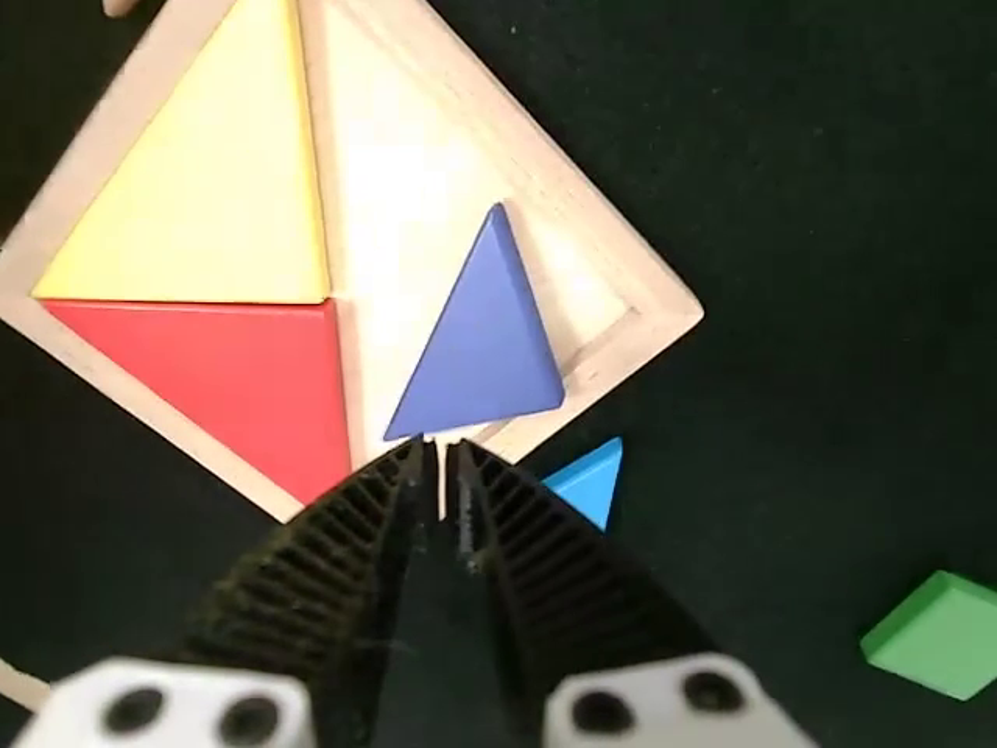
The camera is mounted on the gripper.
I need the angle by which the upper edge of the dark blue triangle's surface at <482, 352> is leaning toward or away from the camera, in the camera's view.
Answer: 28° toward.
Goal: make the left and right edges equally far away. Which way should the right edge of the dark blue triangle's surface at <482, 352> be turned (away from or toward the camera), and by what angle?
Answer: Turn it 6° away from the camera.
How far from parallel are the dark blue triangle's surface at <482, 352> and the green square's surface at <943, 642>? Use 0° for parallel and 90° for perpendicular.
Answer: 3°.
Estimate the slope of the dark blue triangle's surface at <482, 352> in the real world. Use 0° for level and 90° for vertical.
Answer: 3°.
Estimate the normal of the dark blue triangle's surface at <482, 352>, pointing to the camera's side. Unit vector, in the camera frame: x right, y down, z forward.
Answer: (-0.08, 0.49, -0.87)
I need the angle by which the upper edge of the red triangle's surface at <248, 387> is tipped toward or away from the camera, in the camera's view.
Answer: 32° toward.
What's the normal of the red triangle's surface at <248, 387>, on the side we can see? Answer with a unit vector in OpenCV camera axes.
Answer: (-0.02, 0.49, -0.87)
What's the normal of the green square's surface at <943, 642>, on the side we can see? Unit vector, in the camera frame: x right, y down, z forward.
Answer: (-0.03, 0.51, -0.86)
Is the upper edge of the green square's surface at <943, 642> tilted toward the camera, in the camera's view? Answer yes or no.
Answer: Yes.
